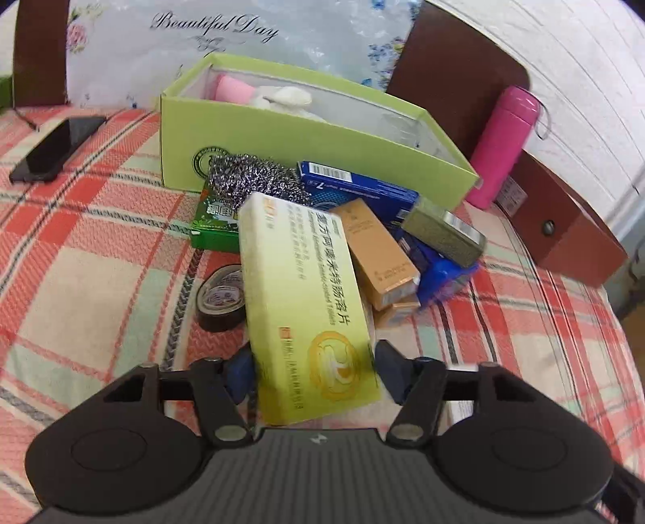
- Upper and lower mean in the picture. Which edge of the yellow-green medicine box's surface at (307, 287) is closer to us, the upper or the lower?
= The lower edge
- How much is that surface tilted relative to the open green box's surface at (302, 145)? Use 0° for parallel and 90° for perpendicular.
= 76°
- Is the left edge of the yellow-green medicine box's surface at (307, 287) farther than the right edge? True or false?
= False
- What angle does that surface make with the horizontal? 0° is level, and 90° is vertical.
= 21°
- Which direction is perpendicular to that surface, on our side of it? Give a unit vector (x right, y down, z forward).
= (0.55, -0.36, -0.75)
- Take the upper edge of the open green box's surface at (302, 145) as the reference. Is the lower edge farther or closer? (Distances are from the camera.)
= Farther
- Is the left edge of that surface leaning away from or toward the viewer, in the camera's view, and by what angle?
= Toward the viewer by 1°
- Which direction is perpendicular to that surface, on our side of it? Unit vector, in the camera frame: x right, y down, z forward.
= (0.07, 0.78, -0.63)
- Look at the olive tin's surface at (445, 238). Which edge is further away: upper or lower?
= The lower edge
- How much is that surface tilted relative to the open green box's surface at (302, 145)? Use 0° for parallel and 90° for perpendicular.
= 35°
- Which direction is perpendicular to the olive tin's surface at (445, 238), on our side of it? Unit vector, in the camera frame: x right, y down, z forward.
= (-0.43, 0.48, -0.77)
